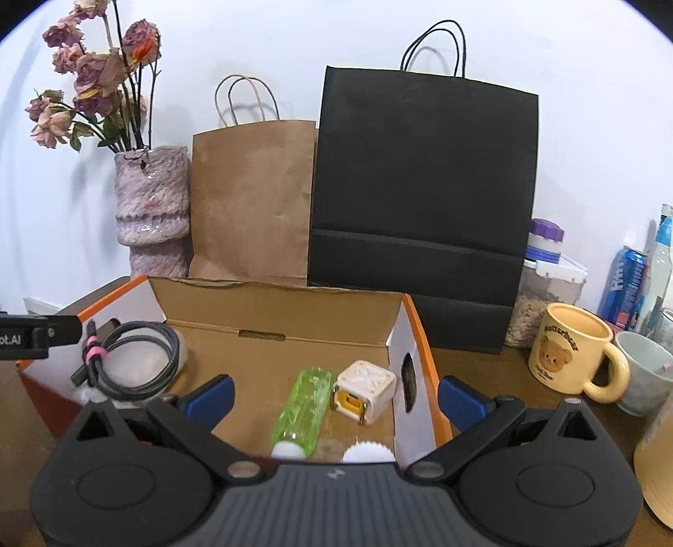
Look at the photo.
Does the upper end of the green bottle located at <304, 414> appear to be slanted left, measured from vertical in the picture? No
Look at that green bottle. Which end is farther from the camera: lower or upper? Upper
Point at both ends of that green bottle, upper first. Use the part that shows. <318, 367> and <290, 462>
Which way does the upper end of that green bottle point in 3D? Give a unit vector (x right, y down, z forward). x=0.18, y=-0.52, z=0.83
